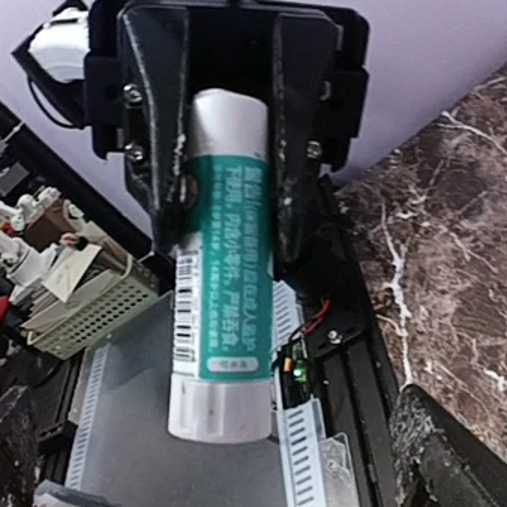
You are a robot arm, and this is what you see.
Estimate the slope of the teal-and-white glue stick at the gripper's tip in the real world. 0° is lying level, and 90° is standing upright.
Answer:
31°
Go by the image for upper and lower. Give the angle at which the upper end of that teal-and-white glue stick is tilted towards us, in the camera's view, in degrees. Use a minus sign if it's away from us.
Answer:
-6
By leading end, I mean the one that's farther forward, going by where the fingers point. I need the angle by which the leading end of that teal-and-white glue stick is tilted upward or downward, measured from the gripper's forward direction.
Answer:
47° upward
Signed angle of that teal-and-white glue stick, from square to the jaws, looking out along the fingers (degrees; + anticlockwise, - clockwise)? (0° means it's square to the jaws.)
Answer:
-3
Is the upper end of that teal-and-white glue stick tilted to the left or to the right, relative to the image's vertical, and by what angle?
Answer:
2° to the right
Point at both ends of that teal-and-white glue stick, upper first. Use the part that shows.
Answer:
column 231, row 90 and column 220, row 443
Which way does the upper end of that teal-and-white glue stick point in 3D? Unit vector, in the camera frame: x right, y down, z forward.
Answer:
[0.02, -0.99, 0.12]
